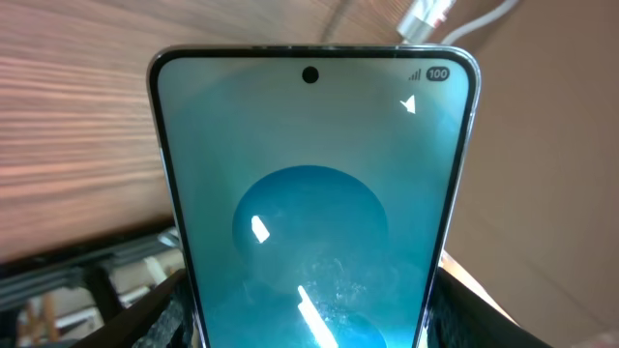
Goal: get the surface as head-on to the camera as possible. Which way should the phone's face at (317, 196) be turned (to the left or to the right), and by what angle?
turn it 1° left
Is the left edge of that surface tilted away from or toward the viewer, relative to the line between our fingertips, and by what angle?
0°
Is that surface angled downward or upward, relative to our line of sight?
down
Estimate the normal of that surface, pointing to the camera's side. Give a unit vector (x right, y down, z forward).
x=-0.01, y=0.38, z=-0.92
